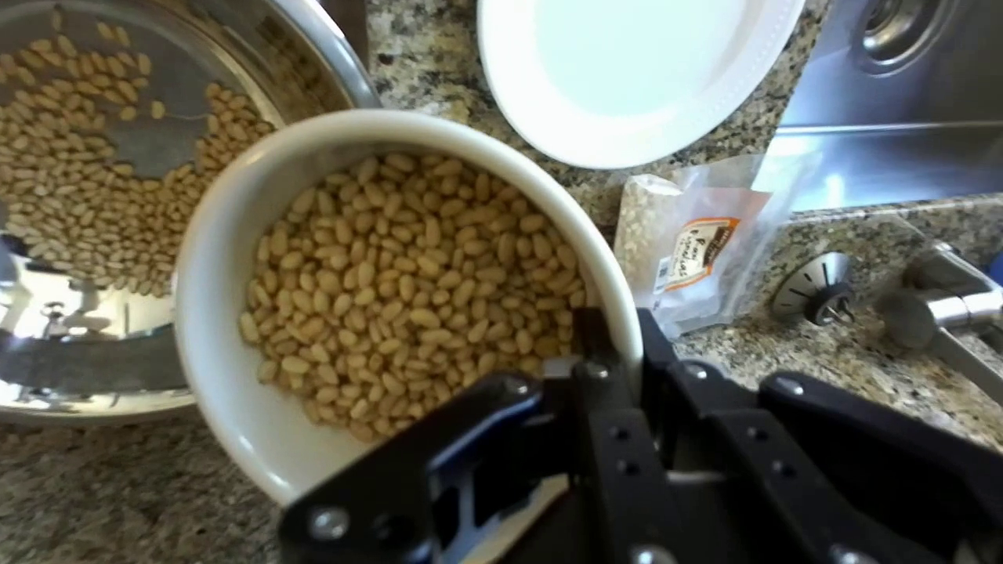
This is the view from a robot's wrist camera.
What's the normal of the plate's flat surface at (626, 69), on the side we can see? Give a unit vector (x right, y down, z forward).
(0.29, 0.68, -0.67)
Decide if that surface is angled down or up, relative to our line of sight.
down
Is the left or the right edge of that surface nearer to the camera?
left
